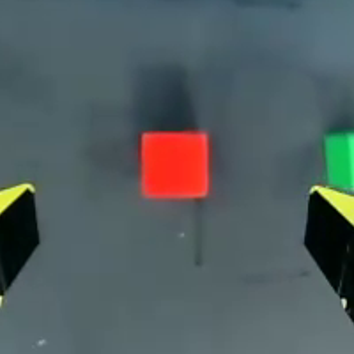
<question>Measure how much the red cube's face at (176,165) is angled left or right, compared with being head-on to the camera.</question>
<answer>right by 2°</answer>
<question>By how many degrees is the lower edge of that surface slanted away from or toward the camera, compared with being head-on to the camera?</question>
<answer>away by 8°</answer>
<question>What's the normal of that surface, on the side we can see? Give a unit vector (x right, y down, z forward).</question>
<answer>x=0.04, y=0.18, z=-0.98</answer>
